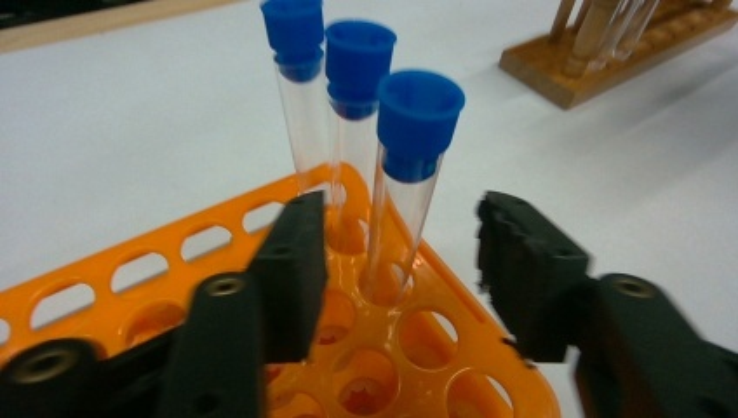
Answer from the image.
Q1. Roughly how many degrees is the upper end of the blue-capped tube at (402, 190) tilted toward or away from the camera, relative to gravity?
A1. away by 1 deg

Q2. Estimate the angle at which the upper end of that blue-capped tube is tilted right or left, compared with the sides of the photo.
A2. right by 11 deg

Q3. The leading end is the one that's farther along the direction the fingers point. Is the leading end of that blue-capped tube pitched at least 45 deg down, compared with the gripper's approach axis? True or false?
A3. true

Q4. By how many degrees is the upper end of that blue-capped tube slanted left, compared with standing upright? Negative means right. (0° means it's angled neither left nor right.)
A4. -2

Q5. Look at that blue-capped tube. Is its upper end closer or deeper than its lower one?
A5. closer

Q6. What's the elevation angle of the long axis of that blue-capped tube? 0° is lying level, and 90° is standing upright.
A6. 88 deg

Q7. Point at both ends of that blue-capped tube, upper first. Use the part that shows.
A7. (425, 71) and (381, 304)

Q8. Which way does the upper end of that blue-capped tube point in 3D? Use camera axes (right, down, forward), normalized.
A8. (0.06, -0.64, -0.77)

